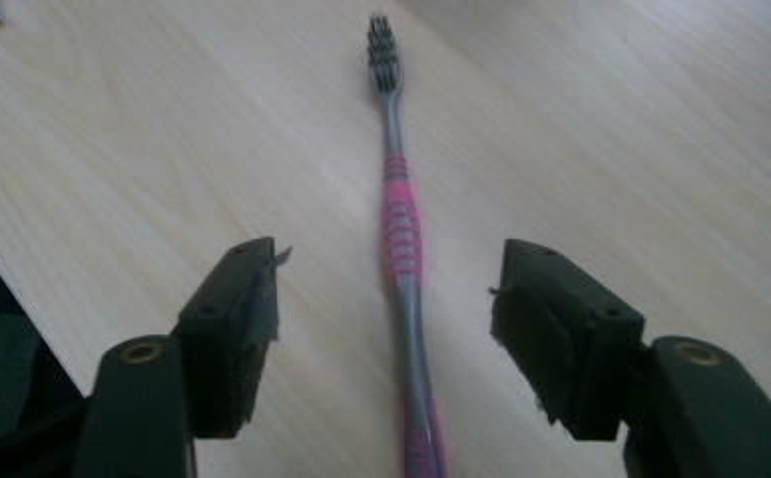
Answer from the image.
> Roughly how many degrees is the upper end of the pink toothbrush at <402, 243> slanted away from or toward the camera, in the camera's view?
20 degrees away.
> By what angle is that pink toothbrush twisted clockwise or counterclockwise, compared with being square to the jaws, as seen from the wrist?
4 degrees counterclockwise.
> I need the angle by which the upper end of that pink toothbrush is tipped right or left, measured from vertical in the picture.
6 degrees left.
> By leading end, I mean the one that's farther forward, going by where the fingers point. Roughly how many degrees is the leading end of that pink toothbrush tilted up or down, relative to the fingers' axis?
56 degrees up.
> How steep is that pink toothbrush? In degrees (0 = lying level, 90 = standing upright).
0 degrees.
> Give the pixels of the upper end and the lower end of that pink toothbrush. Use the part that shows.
<379, 14> and <425, 477>
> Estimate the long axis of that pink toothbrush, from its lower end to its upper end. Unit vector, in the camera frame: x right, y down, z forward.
[-0.09, -0.96, 0.27]
